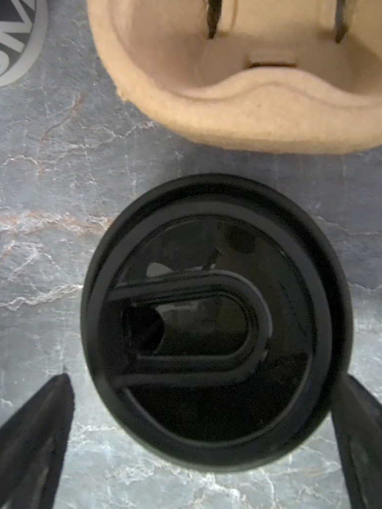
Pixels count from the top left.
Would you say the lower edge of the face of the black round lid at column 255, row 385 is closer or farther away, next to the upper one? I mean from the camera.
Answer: farther away
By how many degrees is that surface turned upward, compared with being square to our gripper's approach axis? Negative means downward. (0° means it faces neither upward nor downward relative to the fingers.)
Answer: 30
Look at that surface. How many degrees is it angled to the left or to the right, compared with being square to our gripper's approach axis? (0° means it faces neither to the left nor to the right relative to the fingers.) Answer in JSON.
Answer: {"direction": "left", "degrees": 7}
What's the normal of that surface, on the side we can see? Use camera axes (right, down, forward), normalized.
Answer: (-0.13, 0.08, -0.99)
